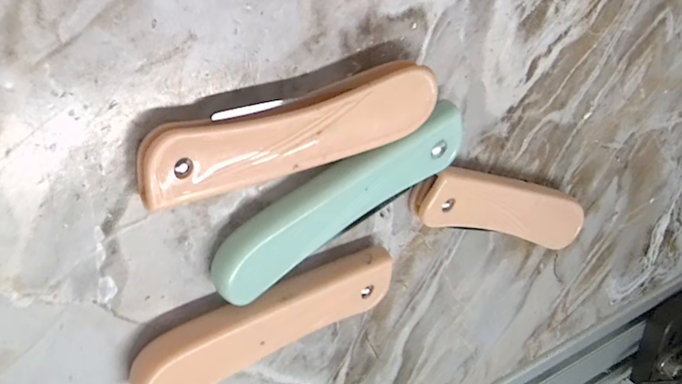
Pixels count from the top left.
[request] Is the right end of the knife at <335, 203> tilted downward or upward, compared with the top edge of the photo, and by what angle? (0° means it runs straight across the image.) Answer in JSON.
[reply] {"direction": "up", "degrees": 32}
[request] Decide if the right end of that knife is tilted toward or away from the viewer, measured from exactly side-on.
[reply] Away
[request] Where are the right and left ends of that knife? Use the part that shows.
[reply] <466, 121> and <213, 281>
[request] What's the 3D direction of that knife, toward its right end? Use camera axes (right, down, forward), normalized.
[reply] [0.78, -0.48, 0.39]
